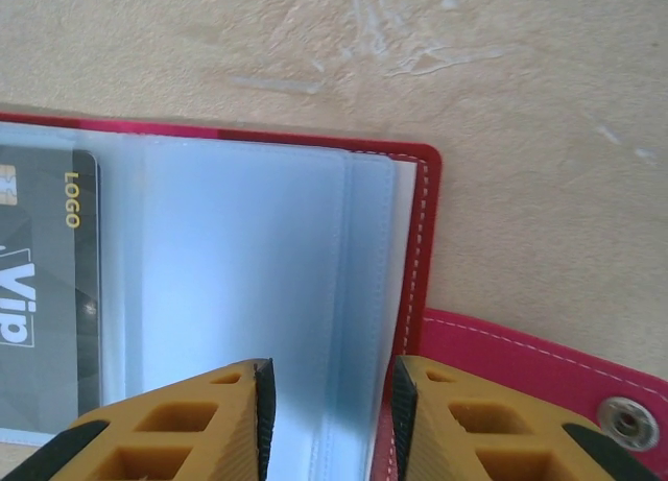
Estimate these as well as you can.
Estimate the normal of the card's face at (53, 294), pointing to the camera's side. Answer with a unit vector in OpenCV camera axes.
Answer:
[-0.08, 0.18, -0.98]
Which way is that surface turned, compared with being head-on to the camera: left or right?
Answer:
Left
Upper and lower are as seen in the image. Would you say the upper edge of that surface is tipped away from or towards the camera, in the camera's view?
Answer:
Towards
